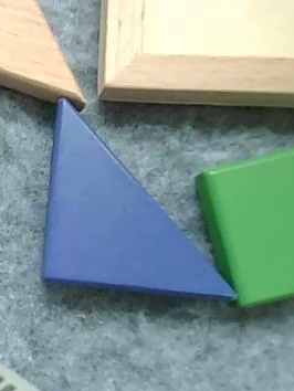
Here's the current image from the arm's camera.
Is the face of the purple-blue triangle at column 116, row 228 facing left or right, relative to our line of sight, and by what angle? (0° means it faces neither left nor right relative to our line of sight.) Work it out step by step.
Normal (right, down, forward): x=0.29, y=-0.22, z=-0.93
Result: 14° right.
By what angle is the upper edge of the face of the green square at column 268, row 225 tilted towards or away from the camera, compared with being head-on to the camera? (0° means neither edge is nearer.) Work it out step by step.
Normal (right, down, forward): x=0.23, y=-0.20, z=-0.95
Result: 9° away from the camera.
